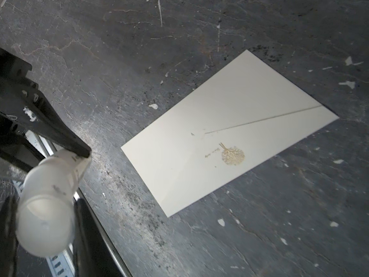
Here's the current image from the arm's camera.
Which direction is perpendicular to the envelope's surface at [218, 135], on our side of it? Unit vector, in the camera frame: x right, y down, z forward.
x=-0.08, y=-0.02, z=-1.00

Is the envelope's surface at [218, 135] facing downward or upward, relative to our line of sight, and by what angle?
2° up

